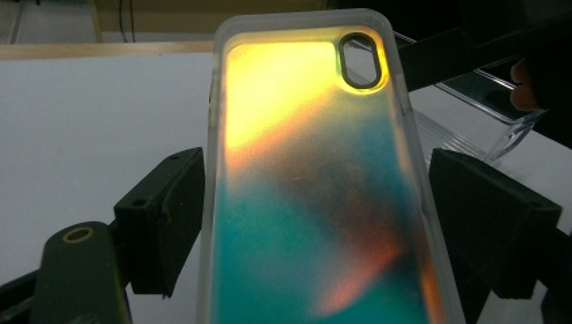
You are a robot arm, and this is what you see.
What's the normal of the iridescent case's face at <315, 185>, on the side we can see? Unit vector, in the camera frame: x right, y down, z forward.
(-0.04, -0.37, -0.93)
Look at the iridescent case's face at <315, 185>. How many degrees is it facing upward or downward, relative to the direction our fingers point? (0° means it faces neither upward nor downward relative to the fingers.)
40° upward.
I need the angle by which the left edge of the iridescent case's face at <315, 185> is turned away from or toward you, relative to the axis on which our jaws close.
2° away from me.
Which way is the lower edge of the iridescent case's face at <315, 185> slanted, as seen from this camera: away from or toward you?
Toward me.
